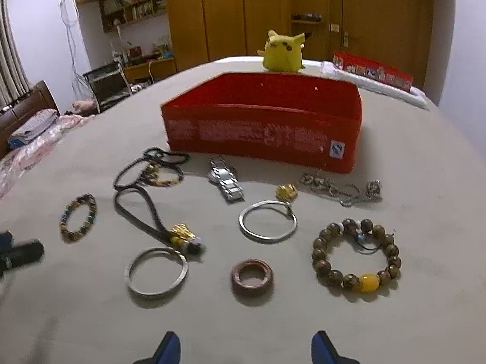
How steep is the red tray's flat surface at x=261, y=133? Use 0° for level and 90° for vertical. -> 89 degrees
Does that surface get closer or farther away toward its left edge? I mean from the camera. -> farther away
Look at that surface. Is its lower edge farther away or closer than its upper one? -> farther away
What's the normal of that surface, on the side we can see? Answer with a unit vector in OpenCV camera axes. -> (-0.34, 0.53, -0.78)
